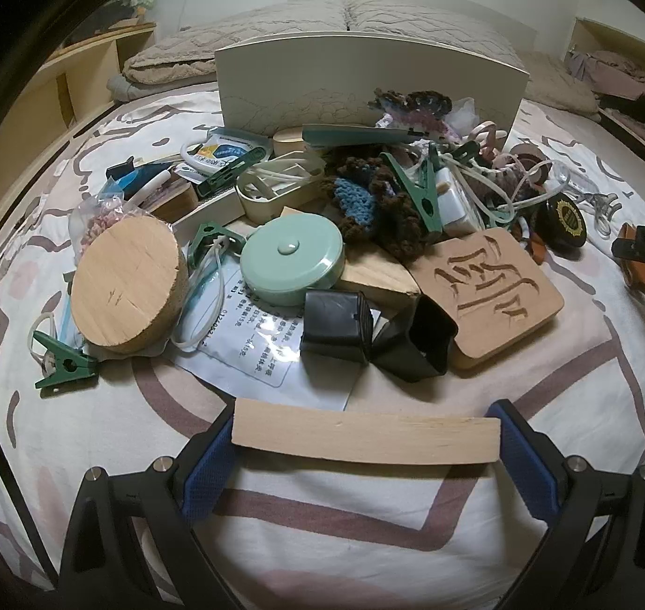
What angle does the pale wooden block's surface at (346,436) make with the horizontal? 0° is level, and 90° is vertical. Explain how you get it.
Normal (right, down, forward): (-0.08, -0.41, -0.91)
Up: (-0.05, -0.56, -0.83)
Result: 10 degrees.

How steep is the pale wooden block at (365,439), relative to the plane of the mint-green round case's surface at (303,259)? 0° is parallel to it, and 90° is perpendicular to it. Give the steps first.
Ends: right (500,442); left (232,419)
Axis, left to right (right, down, forward): (0.99, 0.11, -0.13)
Other normal: (-0.14, -0.50, -0.86)
Result: 5 degrees.

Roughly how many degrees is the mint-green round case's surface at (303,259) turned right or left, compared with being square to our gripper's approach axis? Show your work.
Normal (right, down, forward): (-0.14, -0.50, -0.86)
Fingers: (0.14, -0.21, 0.97)
Result: 1 degree left.

